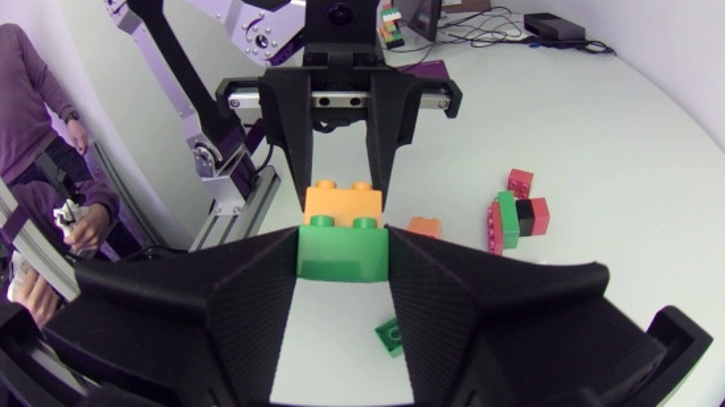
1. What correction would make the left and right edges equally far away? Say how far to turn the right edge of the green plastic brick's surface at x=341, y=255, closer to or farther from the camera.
Turn it 5 degrees closer to the camera.
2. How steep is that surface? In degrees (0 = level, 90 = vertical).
51 degrees.
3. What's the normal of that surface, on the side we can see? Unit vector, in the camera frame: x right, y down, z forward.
(0.15, -0.01, -0.99)
